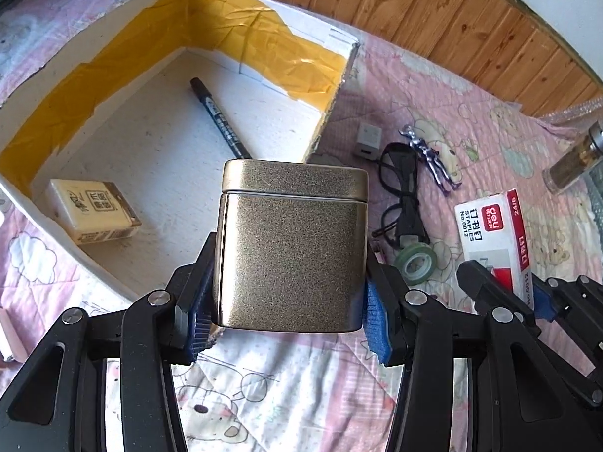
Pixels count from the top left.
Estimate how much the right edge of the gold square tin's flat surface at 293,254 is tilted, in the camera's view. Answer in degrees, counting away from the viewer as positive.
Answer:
3
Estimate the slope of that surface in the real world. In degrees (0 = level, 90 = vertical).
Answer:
23 deg
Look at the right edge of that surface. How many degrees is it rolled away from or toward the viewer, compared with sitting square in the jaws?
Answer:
1 deg away
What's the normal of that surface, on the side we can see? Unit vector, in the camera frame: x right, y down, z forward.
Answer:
x=0.08, y=-0.03, z=-1.00
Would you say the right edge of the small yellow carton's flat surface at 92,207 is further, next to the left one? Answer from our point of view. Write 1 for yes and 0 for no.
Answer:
1
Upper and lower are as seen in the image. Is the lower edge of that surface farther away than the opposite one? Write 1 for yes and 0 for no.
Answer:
0
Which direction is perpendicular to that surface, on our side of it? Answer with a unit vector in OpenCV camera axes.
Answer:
x=0.69, y=-0.68, z=-0.25
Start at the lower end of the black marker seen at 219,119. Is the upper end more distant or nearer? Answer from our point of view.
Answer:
More distant
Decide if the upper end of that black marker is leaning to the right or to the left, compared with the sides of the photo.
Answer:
Left
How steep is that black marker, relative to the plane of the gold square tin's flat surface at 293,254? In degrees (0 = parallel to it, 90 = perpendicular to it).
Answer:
9 deg
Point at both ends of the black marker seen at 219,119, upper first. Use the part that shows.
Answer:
193,77 and 246,161
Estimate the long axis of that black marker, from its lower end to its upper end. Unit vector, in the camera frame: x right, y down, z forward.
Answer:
x=-0.56, y=-0.82, z=0.15
